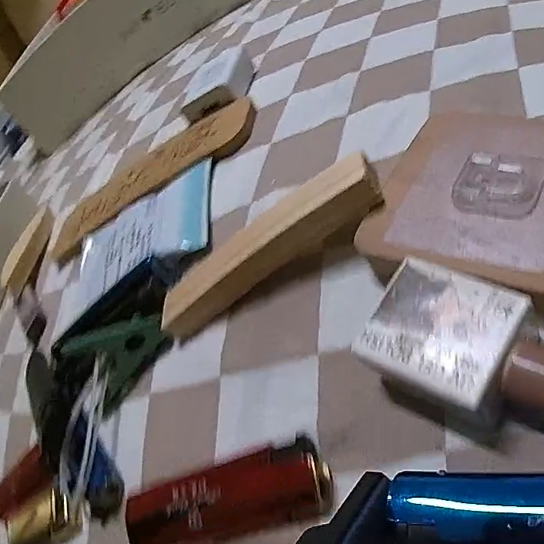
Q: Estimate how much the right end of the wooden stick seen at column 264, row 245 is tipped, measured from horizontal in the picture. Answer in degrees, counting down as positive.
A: -37
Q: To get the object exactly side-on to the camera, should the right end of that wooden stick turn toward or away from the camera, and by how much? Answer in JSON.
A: {"turn": "away", "degrees": 27}
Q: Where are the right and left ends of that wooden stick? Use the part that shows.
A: column 374, row 172 and column 163, row 330
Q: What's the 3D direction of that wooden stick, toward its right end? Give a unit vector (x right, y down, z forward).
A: x=0.75, y=-0.50, z=-0.44
